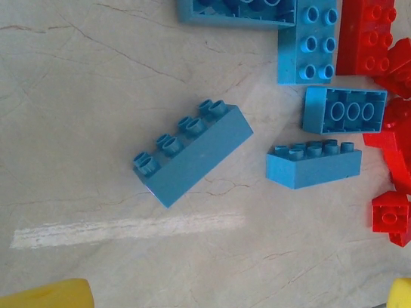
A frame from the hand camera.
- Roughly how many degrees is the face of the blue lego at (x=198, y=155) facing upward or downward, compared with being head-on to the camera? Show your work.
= Normal (right, down, forward): (0.38, 0.17, -0.91)
Result: 11 deg down
